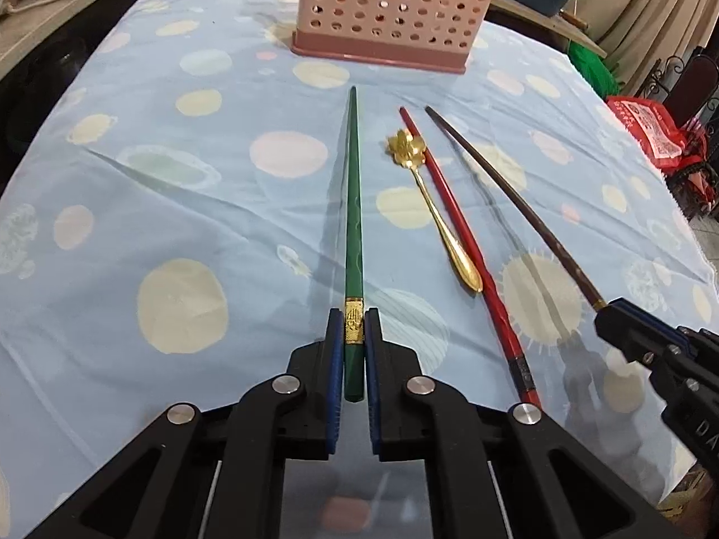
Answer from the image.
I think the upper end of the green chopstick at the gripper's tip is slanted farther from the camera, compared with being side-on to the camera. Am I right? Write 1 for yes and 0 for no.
1
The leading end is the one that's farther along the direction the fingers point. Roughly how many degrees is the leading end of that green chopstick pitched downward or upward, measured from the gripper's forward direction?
28° up.
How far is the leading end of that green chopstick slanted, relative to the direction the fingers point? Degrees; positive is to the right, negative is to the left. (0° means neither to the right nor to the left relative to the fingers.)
0
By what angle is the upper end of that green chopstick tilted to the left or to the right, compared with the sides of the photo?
1° left.
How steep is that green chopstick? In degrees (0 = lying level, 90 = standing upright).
11°.
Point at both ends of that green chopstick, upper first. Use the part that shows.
column 352, row 86 and column 355, row 401
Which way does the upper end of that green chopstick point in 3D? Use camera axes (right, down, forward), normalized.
(-0.02, -0.77, 0.64)
